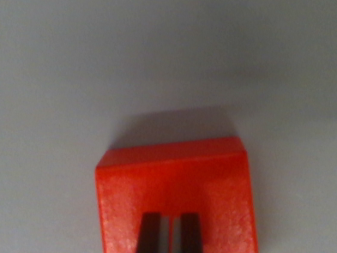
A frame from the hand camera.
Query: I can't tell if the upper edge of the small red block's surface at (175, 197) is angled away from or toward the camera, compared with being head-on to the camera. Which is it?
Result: toward
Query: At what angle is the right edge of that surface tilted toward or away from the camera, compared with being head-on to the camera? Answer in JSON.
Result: {"direction": "toward", "degrees": 1}
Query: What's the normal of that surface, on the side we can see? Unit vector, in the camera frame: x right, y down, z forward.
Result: (-0.02, 0.18, -0.98)
